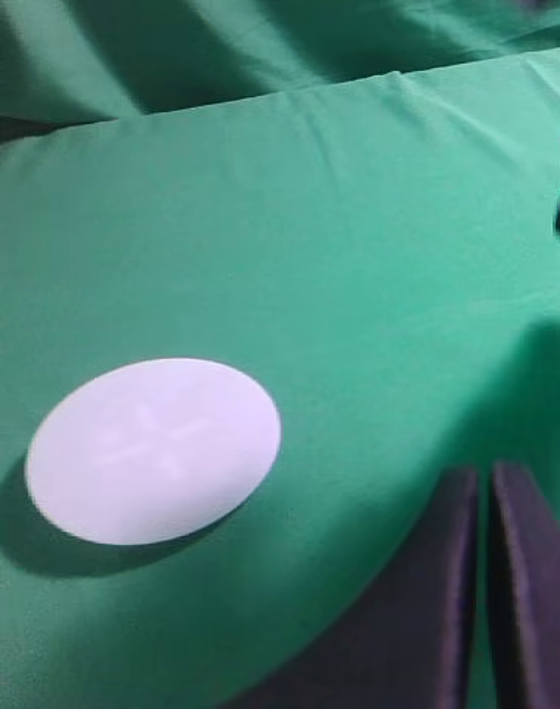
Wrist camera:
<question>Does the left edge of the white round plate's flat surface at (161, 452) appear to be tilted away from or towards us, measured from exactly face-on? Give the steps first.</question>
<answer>Normal (right, down, forward): [-0.09, -0.69, -0.72]
Result: Away from us.</answer>
